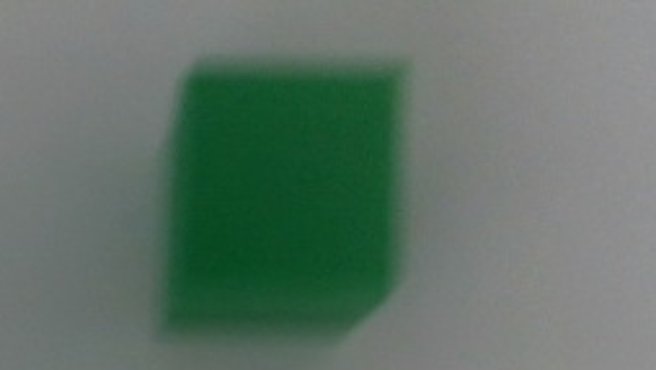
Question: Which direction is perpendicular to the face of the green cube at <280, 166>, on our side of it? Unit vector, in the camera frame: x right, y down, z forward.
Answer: (0.15, -0.14, -0.98)

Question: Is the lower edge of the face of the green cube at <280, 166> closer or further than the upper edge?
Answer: closer

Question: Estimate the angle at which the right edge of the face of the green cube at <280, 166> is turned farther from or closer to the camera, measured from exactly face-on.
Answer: 6° farther

